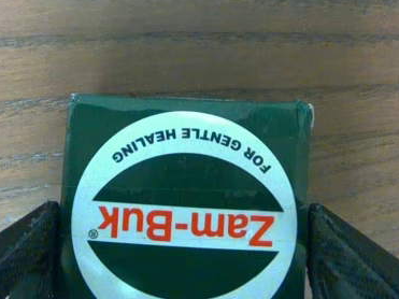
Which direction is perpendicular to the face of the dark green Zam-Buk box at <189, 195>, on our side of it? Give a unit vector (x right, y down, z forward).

x=0.05, y=0.03, z=-1.00

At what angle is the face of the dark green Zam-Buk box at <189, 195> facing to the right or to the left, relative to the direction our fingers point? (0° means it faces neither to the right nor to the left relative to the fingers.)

0°

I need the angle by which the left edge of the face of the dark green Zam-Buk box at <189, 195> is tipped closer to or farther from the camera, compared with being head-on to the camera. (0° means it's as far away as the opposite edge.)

1° closer

